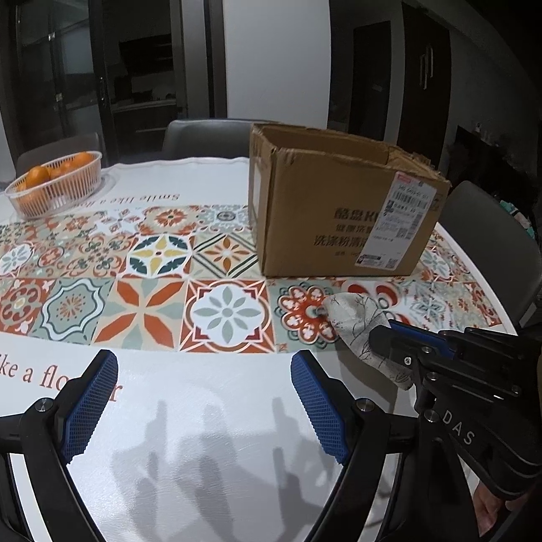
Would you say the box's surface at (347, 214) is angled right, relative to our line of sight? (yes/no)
yes
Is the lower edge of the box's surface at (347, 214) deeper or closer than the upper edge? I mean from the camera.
deeper
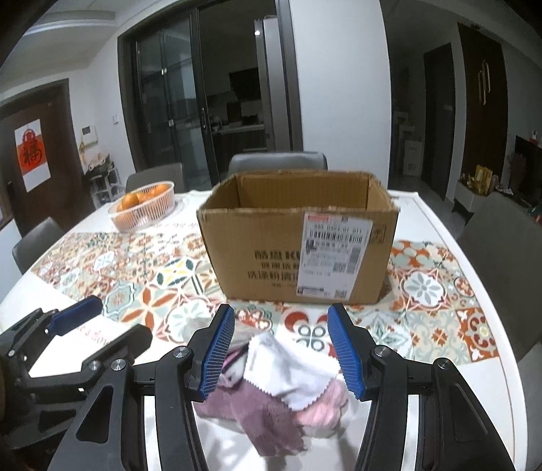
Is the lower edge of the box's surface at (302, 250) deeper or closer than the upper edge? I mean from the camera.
deeper
